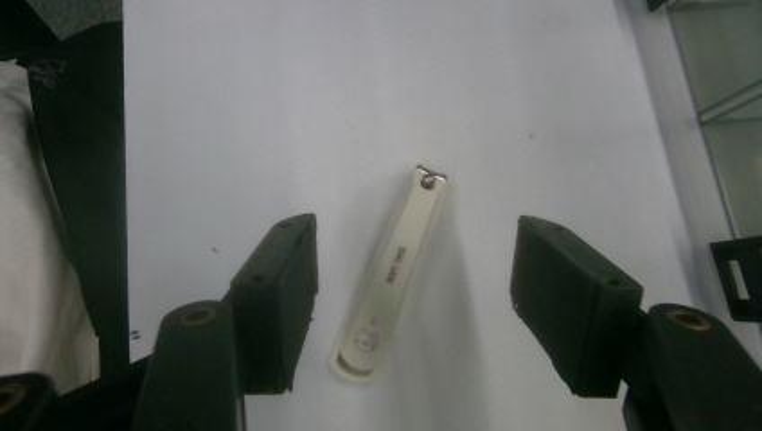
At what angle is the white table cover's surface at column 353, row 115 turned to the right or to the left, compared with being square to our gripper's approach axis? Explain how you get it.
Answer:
Normal (right, down, forward): x=0.04, y=-0.17, z=-0.98
Fingers: x=-0.01, y=-0.31, z=0.95
Result: 2° right
